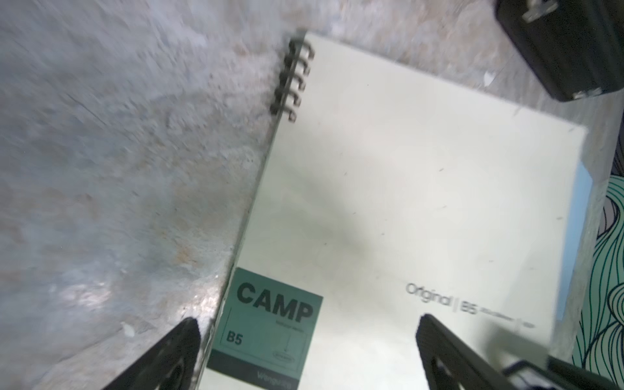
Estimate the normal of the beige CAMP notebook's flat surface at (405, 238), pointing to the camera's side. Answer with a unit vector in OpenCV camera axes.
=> [0.05, -0.07, -1.00]
